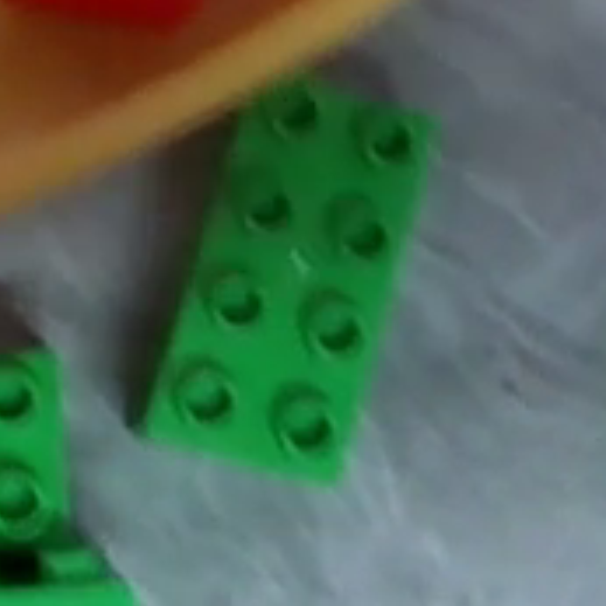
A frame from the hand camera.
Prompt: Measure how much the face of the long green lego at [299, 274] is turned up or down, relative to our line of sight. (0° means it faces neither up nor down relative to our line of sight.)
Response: Up by 6 deg.

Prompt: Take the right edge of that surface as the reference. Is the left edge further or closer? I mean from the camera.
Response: Closer.

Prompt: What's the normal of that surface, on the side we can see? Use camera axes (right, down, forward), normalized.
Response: (0.23, -0.09, -0.97)

